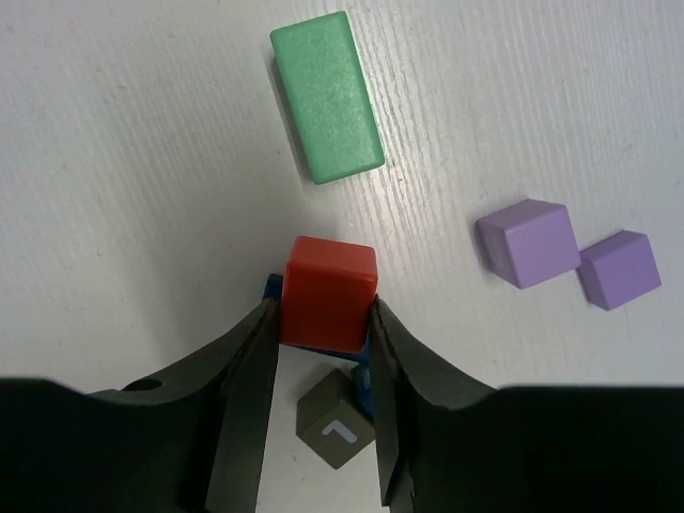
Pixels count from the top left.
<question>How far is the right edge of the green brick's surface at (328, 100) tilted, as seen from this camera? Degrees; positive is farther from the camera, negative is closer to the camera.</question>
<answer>2</answer>
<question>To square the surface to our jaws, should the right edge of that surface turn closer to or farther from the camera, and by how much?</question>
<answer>turn it closer to the camera by 4°</answer>
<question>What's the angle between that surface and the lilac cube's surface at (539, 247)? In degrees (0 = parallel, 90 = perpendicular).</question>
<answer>2°</answer>
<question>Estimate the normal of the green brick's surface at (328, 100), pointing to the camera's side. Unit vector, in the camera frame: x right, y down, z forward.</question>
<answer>(0.07, 0.22, -0.97)</answer>
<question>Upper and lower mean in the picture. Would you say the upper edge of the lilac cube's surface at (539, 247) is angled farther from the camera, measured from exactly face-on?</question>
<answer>no</answer>
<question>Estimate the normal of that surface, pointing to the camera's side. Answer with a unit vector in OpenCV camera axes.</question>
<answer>(0.05, 0.19, -0.98)</answer>
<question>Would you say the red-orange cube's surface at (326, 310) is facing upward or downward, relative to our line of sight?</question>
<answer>downward</answer>
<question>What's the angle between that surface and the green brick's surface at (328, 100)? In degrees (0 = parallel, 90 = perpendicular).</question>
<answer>9°</answer>
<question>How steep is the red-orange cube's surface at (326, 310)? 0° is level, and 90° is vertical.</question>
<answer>9°</answer>
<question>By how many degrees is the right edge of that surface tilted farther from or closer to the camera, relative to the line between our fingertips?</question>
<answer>closer to the camera by 3°</answer>
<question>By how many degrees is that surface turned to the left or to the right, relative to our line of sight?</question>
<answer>to the left by 6°</answer>
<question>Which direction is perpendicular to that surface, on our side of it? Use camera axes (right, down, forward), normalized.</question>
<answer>(-0.06, 0.31, -0.95)</answer>
